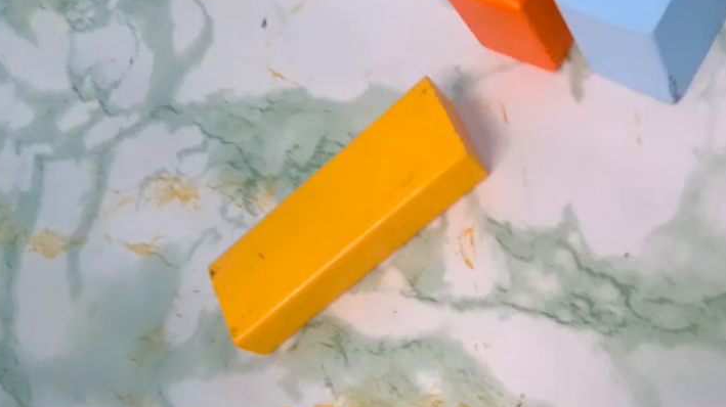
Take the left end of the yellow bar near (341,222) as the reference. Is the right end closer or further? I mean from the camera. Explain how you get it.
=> Ends: right (458,118); left (222,328)
Axis, left to right (right, down, forward): x=0.75, y=-0.62, z=-0.24
Result: Closer.
